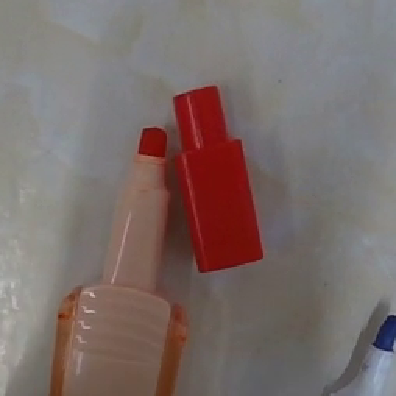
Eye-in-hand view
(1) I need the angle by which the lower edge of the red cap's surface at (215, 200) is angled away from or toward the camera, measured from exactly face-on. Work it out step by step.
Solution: Normal (right, down, forward): x=-0.06, y=0.05, z=-1.00
Result: 3° away from the camera
